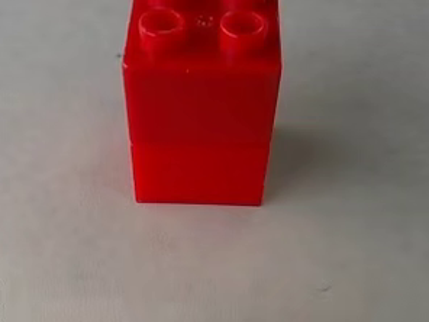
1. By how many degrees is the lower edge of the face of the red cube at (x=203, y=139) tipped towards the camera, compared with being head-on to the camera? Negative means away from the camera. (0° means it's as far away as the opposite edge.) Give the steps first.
Normal (right, down, forward): (-0.05, 0.67, -0.74)
Result: -40
